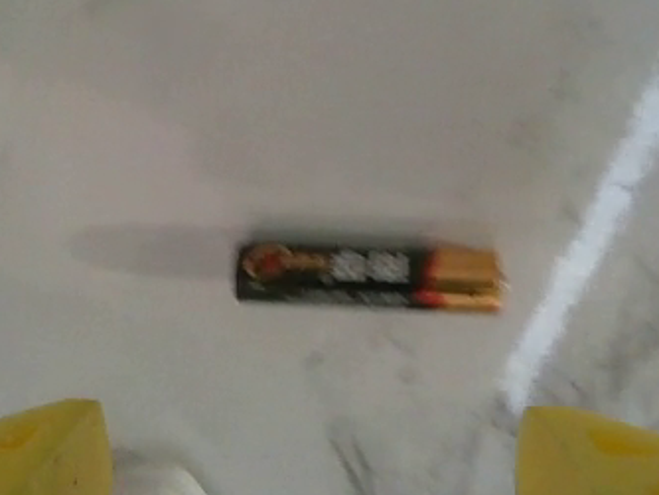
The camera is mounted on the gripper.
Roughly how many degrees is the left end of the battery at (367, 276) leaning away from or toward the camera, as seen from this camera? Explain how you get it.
Ends: left (235, 268); right (504, 284)
Axis, right to left (right, down, forward): [-1.00, -0.05, 0.07]
Result: Away by 1 deg
